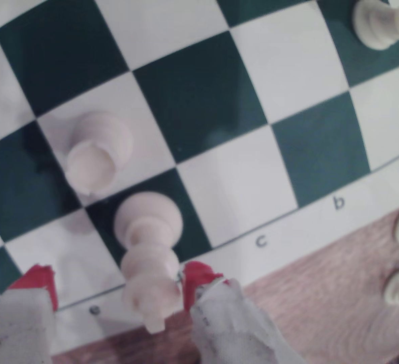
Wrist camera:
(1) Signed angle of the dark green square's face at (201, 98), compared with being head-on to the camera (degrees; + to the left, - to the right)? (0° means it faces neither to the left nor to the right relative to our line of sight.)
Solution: -9
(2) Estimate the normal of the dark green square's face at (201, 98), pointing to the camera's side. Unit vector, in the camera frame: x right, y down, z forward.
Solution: (0.14, 0.32, -0.94)
